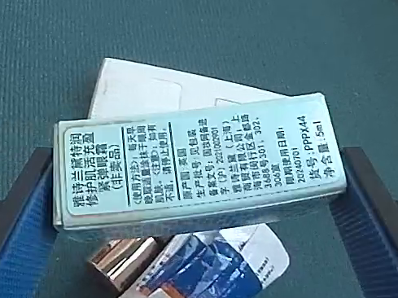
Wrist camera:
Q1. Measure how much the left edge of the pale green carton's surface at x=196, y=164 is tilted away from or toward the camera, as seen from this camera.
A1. 2° toward the camera

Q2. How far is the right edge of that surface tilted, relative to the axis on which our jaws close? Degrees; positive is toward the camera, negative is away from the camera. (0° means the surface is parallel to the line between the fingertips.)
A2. -1

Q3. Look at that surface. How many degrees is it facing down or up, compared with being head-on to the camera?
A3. 20° up

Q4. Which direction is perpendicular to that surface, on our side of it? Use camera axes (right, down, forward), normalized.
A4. [0.04, -0.37, -0.93]

